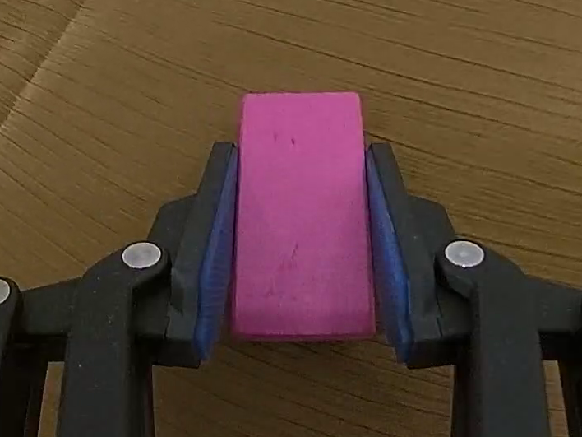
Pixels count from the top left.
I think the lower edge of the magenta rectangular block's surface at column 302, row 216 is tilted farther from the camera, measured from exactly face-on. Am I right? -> No
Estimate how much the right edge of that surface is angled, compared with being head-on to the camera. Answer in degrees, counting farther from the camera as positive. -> 0
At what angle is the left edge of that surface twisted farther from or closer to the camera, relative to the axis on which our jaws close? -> 0°
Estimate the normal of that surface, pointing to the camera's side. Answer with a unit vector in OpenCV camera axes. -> (-0.03, -0.31, -0.95)
